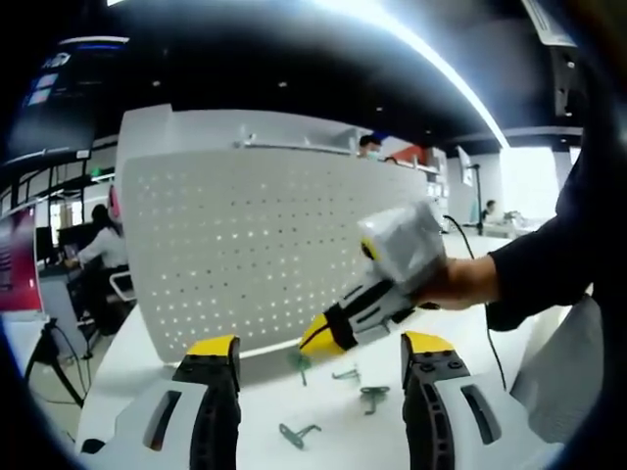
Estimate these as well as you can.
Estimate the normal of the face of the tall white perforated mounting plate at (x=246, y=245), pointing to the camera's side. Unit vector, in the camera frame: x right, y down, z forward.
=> [0.46, 0.09, -0.88]
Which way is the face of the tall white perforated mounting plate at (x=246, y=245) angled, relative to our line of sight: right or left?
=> right
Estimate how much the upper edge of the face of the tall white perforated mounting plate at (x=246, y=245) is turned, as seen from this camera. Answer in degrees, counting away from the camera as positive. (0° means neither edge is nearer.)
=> -8
